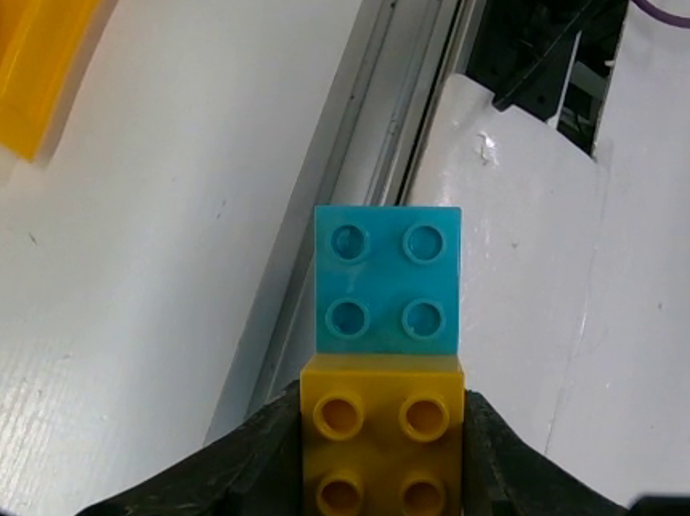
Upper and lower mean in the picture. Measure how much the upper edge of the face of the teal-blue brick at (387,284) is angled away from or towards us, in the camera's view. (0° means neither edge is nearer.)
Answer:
away from us by 4 degrees
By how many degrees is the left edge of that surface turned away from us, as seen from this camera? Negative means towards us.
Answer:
3
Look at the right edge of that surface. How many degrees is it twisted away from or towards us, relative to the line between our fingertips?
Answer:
0 degrees
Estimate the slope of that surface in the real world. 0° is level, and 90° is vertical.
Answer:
27 degrees
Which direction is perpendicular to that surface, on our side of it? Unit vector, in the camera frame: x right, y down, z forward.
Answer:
[-0.11, -0.11, -0.99]
